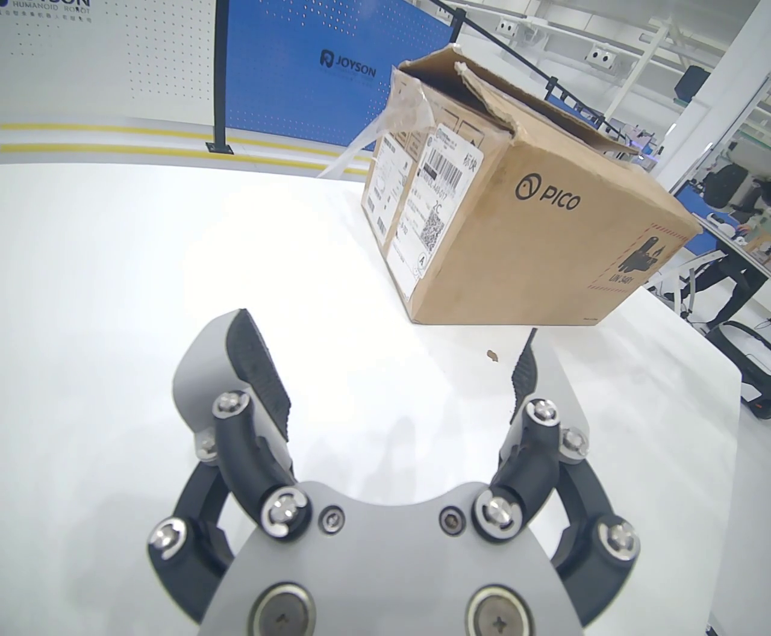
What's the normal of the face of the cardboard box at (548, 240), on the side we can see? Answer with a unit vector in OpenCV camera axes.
[0.24, 0.72, -0.65]

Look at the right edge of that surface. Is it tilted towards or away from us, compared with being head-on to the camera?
Away

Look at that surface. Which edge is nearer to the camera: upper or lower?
Upper

